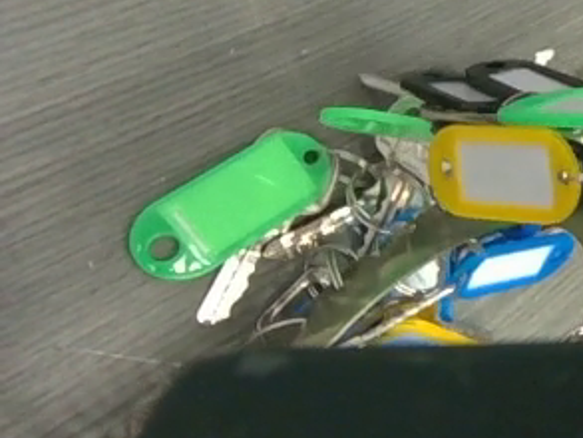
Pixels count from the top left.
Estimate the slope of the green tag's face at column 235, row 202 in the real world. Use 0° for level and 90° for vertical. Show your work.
Normal (right, down, forward): [0.27, 0.10, -0.96]
Up: [0.39, 0.11, -0.91]
Result: 8°
